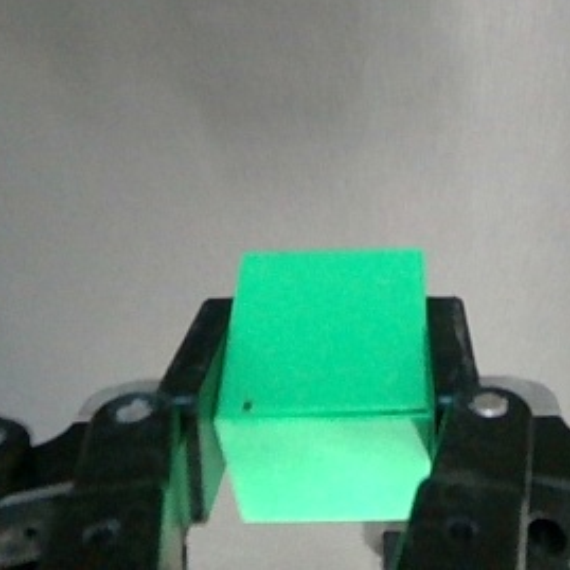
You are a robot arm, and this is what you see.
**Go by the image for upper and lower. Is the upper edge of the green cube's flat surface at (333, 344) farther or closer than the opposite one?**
farther

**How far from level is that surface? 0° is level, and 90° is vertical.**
86°

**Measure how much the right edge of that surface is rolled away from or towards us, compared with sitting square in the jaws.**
1° towards us

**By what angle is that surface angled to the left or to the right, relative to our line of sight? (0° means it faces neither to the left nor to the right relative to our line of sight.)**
6° to the left

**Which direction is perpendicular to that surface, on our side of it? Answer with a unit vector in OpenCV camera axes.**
x=-0.11, y=-0.66, z=-0.74

